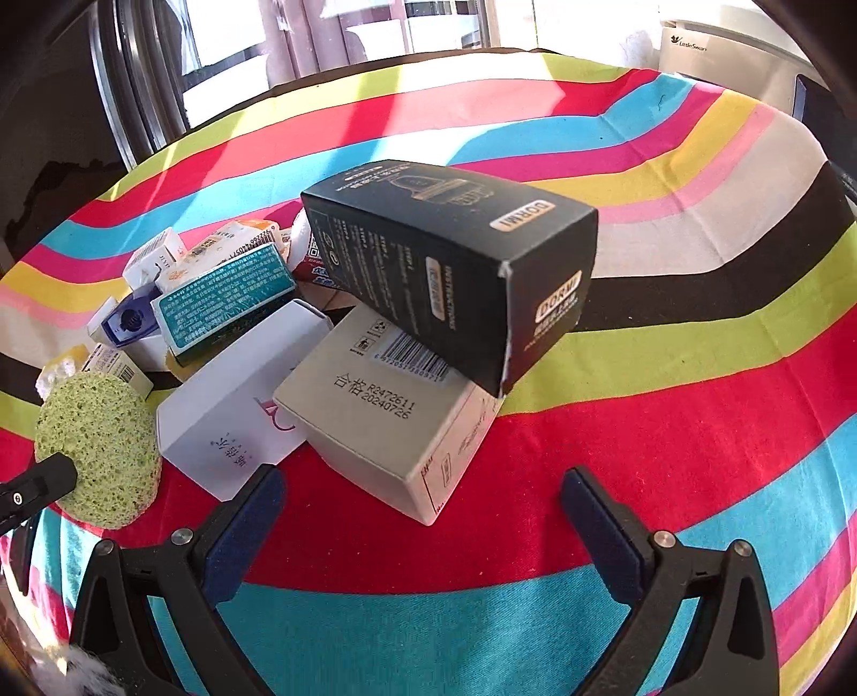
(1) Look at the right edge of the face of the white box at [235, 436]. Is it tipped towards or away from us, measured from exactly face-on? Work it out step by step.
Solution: Normal (right, down, forward): (0.69, 0.33, -0.64)
Result: away
